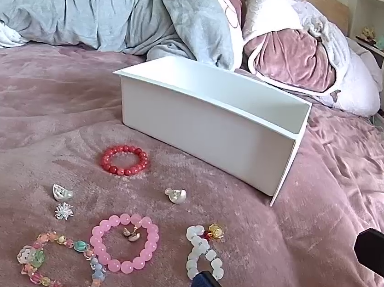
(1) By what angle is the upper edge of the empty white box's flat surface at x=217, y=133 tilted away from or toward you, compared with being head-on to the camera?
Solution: 27° toward me.
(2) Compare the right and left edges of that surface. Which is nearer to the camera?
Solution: The right edge.
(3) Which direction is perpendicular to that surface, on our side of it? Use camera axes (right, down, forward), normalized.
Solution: x=-0.52, y=0.44, z=-0.73
